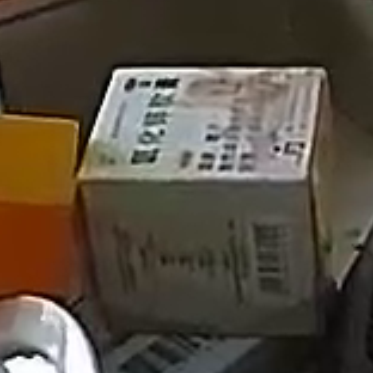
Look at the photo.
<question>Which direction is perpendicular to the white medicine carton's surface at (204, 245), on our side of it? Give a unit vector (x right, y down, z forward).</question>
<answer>[-0.17, 0.57, -0.81]</answer>
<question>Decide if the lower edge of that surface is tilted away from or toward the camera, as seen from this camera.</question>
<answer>Away</answer>
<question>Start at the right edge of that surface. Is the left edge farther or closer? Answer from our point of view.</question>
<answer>Farther</answer>
